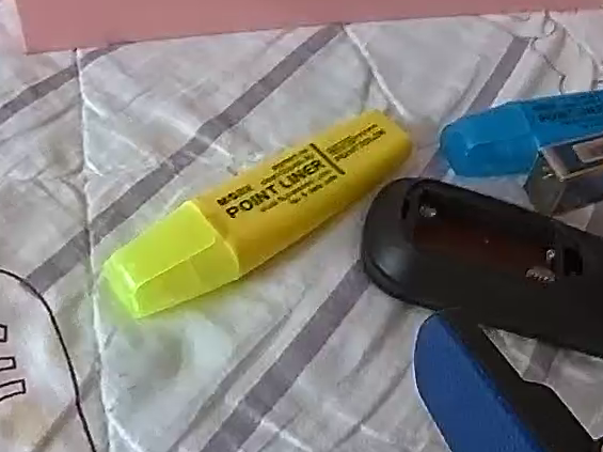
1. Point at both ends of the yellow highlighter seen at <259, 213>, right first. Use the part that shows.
<401, 125> and <114, 295>
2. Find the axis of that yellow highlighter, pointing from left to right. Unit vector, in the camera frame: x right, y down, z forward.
x=0.74, y=-0.46, z=0.50
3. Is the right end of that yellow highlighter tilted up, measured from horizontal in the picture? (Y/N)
Y
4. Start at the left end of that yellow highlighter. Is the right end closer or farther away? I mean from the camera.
Farther away.
